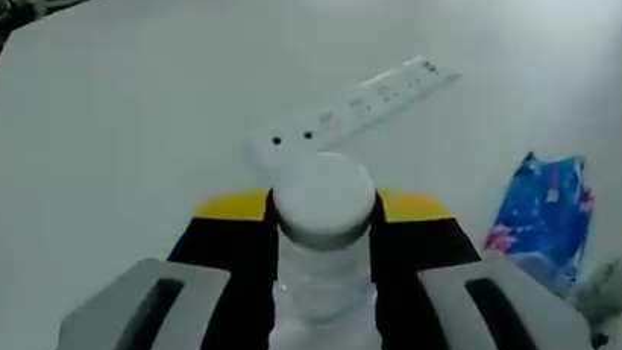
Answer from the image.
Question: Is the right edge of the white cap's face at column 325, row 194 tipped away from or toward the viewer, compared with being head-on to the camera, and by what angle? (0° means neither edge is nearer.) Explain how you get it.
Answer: Normal (right, down, forward): [-0.04, -0.62, -0.78]
Result: 1 degree toward

